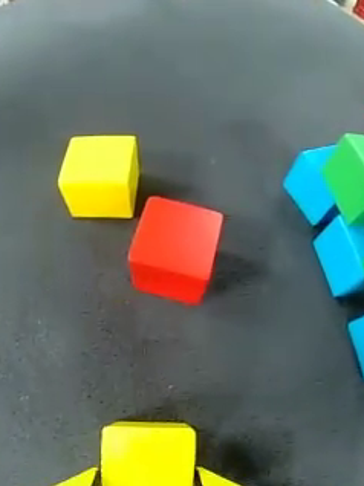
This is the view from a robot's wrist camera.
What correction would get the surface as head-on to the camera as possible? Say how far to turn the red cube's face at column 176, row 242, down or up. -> Turn it 28 degrees down.
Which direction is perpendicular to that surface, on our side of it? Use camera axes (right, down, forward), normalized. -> x=0.07, y=-0.47, z=-0.88
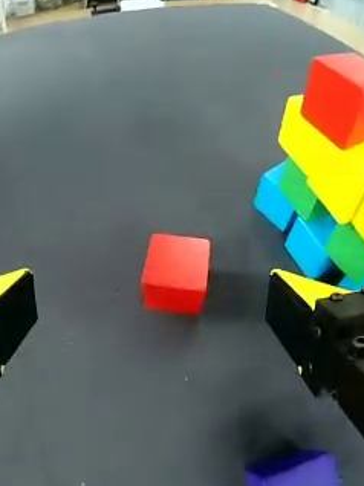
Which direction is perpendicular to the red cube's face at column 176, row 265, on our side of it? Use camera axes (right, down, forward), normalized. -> x=0.04, y=-0.55, z=-0.83
